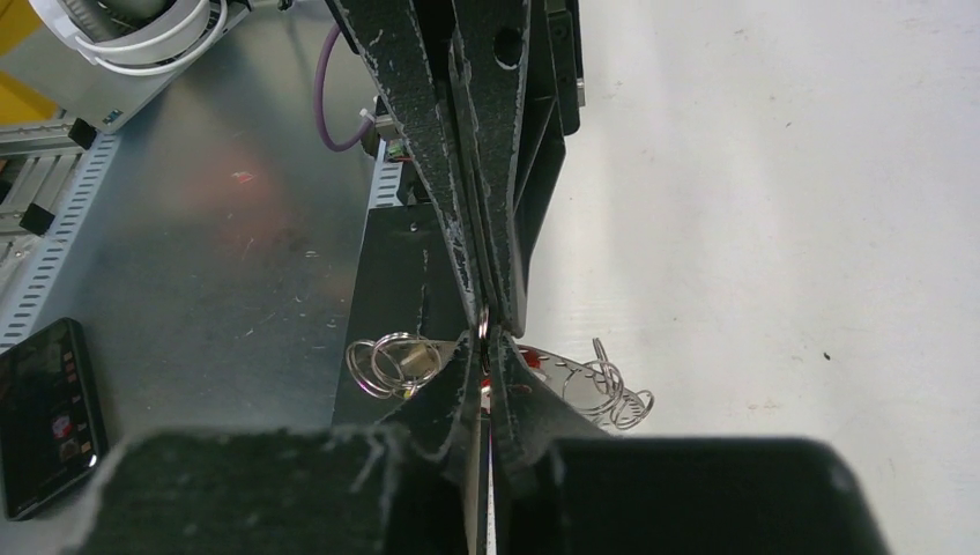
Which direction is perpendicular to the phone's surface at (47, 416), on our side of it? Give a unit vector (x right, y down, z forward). [-0.15, -0.46, -0.88]
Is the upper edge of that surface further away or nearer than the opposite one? Further away
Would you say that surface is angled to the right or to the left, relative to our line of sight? Left
